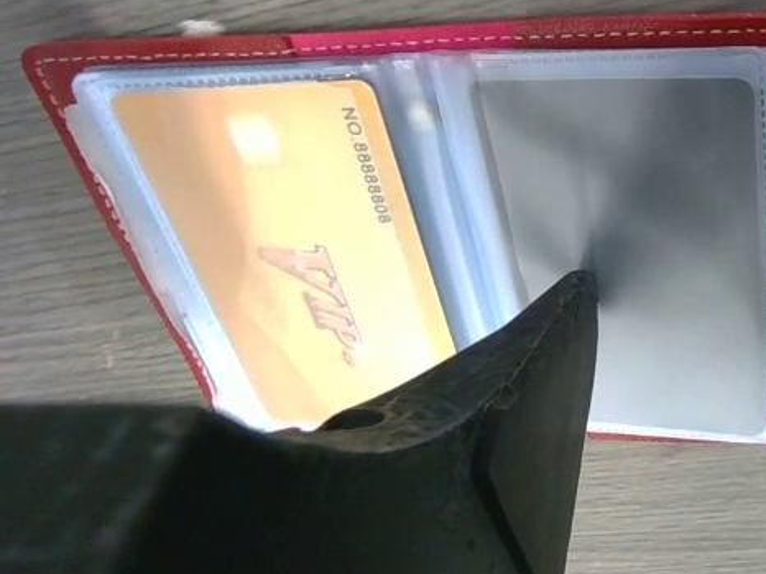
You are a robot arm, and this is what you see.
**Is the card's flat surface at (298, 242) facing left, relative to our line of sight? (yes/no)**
Yes

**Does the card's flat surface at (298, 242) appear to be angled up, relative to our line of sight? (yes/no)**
No

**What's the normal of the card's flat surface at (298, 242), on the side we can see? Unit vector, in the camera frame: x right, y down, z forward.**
x=-0.46, y=0.54, z=-0.71

